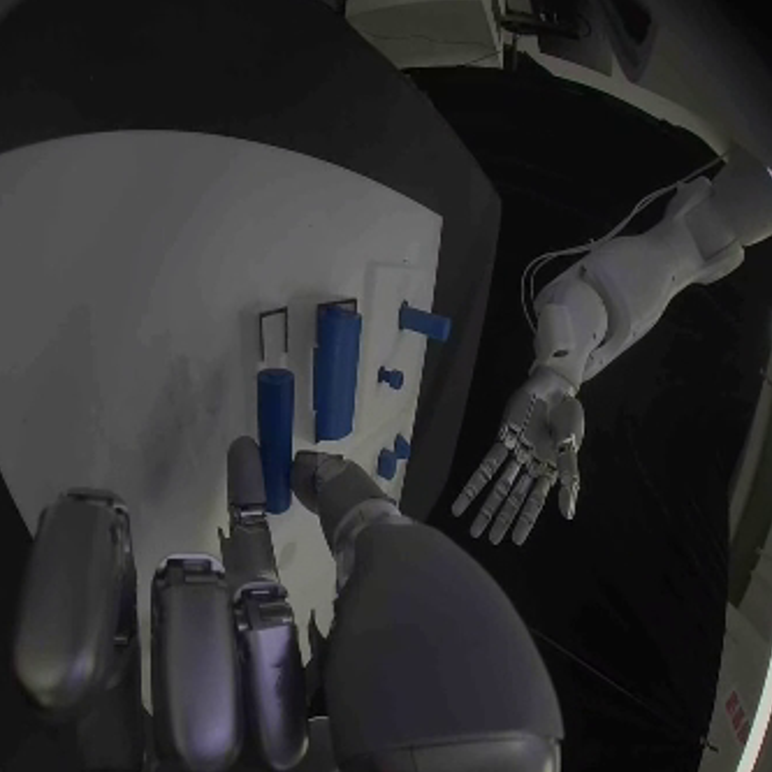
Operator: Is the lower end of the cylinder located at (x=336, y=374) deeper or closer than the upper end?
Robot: Deeper.
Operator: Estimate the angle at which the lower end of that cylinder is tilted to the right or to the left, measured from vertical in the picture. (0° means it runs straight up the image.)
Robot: Left by 3°.
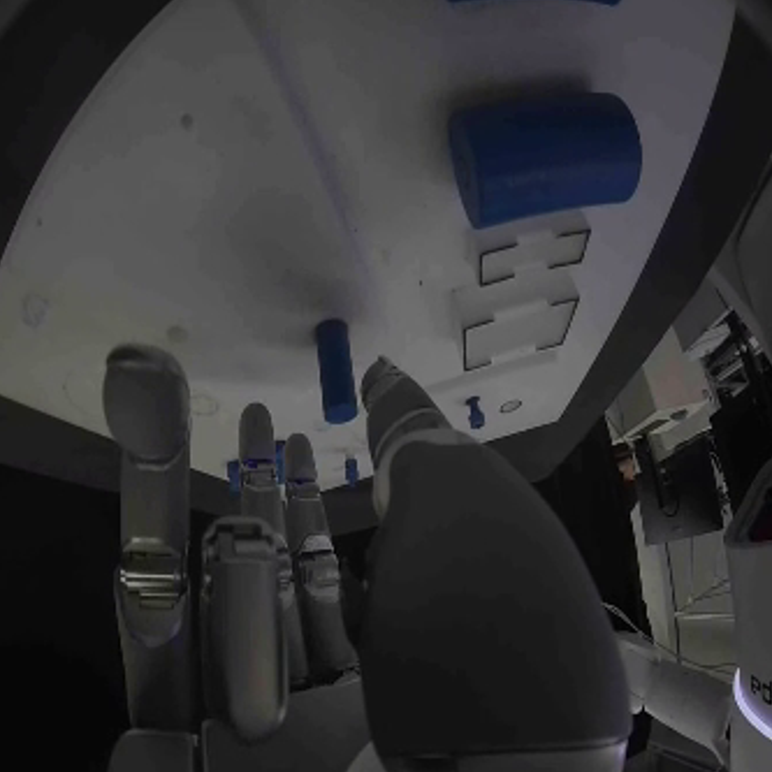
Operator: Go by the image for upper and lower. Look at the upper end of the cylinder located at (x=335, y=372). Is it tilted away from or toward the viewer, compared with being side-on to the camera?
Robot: Away.
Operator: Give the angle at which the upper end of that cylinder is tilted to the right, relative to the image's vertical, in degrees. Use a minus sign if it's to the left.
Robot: -6
